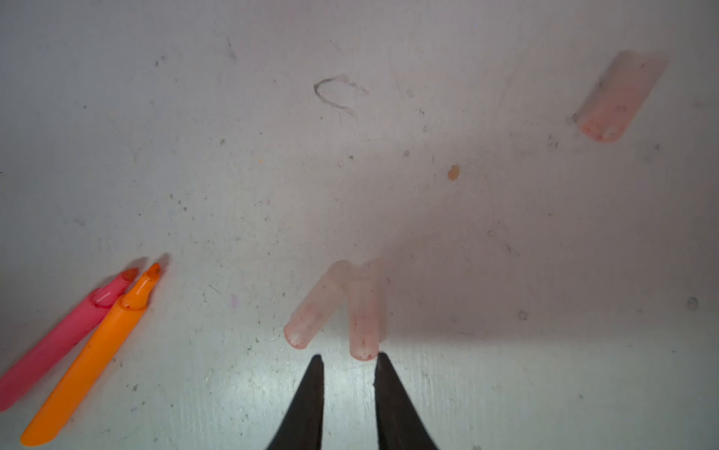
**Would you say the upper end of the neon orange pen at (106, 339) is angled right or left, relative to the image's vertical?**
right

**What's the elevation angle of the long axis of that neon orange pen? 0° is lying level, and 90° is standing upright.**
0 deg

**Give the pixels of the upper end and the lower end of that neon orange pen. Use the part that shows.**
(159, 264) and (31, 446)

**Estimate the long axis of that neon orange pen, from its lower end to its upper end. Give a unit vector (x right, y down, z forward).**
[0.62, -0.79, -0.01]

